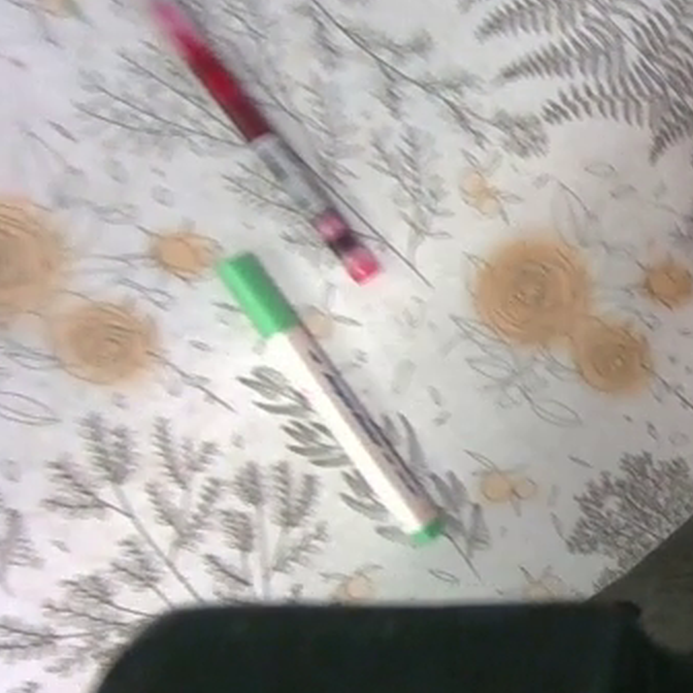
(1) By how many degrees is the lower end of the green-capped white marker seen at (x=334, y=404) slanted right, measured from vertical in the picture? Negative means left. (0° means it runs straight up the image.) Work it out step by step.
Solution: Ends: lower (x=433, y=538); upper (x=227, y=258)
Result: 36
